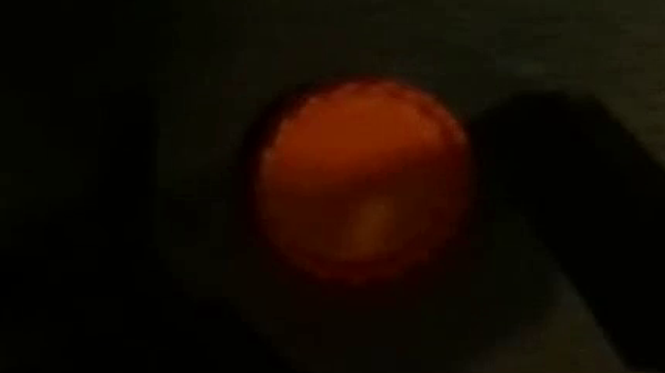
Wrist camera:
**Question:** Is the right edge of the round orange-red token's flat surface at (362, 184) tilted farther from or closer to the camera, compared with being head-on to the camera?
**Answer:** Farther.

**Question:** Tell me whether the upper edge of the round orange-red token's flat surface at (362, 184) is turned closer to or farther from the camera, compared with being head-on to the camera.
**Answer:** Closer.

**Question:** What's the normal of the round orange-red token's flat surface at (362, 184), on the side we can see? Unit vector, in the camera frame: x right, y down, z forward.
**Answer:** (0.20, 0.36, -0.91)

